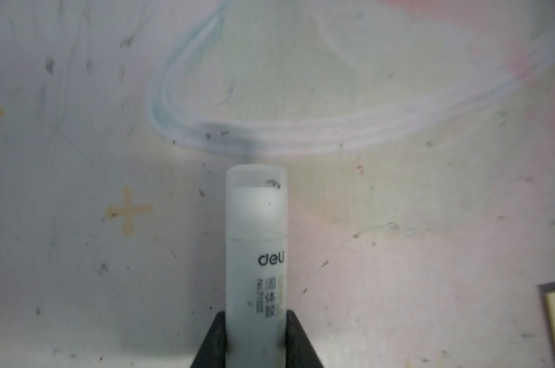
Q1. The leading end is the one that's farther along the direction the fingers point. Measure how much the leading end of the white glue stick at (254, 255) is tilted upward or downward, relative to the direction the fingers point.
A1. 63° up.

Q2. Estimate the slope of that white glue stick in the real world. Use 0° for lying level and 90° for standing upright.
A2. 2°.

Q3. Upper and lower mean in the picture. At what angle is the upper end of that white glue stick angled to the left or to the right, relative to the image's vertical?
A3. 0°.

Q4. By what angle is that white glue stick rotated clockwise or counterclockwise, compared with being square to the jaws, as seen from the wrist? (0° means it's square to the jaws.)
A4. 0°.

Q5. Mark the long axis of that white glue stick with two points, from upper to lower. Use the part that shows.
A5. (254, 164) and (254, 367)

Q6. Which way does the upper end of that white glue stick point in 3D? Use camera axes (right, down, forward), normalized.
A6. [-0.01, -1.00, 0.09]

